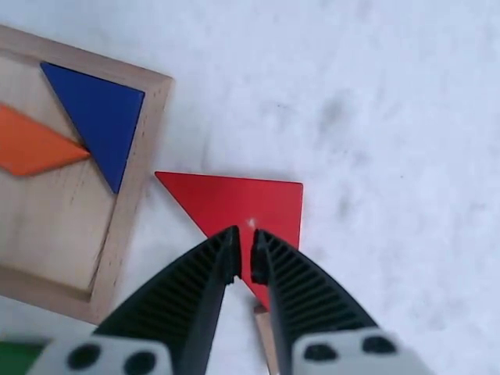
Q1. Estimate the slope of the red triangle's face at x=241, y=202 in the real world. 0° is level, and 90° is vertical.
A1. 1°.

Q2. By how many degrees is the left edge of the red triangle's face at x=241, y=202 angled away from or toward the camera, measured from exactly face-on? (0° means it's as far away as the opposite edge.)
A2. 0°.

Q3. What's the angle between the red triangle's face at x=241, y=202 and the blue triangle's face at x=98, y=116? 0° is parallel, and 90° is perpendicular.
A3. 1°.

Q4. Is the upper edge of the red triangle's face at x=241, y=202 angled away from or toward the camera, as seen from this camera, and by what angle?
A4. Toward the camera by 7°.

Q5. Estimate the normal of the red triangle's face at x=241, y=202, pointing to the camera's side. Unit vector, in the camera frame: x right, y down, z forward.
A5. [0.02, 0.08, -1.00]

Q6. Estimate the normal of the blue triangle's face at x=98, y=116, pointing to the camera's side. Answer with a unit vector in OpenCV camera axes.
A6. [0.00, 0.08, -1.00]

